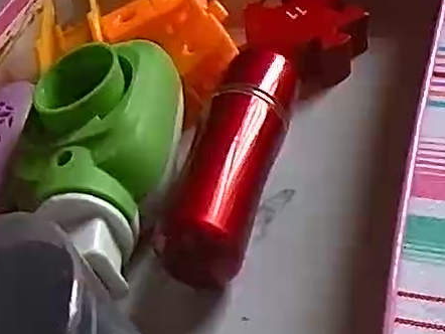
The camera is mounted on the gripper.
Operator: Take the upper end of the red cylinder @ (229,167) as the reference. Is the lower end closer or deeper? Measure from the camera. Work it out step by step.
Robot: Ends: lower (195,286); upper (274,51)
Axis, upper to lower (right, down, forward): (-0.28, 0.78, -0.56)
Result: closer
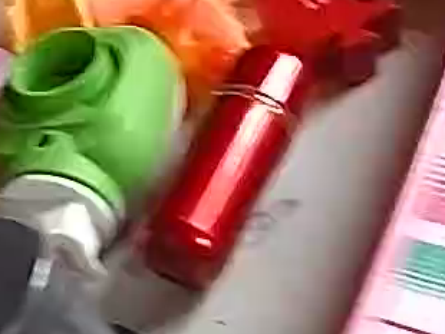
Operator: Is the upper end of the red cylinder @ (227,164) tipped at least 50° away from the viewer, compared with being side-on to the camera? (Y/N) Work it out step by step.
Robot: Ends: upper (285,50); lower (170,279)
Axis, lower to upper (right, down, forward): (0.38, -0.76, 0.53)
Result: N
